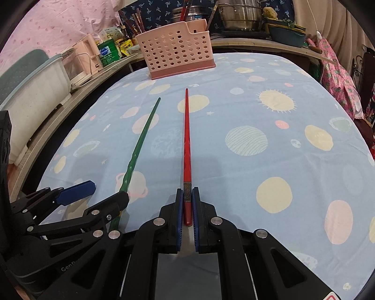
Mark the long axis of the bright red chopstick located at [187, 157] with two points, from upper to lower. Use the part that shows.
[186, 88] and [187, 226]
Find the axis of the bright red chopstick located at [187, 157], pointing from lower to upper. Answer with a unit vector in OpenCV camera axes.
(-0.01, -0.73, 0.69)
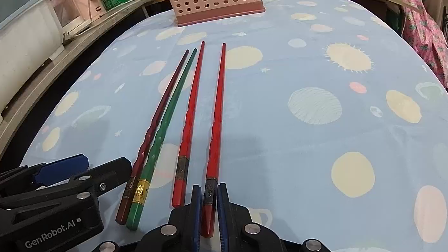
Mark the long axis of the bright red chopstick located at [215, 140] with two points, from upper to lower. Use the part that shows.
[224, 43] and [205, 237]
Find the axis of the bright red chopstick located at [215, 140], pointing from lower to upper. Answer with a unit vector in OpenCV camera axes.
(0.05, -0.75, 0.66)
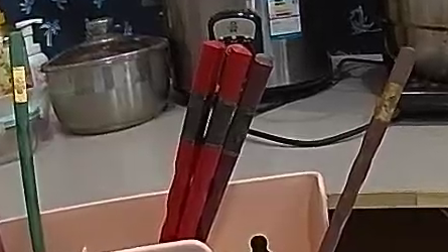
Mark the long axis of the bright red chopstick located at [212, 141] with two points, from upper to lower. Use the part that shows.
[244, 45] and [183, 239]
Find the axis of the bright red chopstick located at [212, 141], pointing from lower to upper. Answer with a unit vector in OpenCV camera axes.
(0.28, -0.91, -0.30)
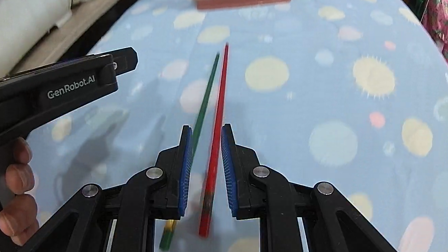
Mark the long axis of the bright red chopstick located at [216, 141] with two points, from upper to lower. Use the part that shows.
[226, 43] and [203, 237]
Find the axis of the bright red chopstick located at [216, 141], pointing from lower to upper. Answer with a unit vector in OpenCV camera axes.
(0.08, -0.85, 0.51)
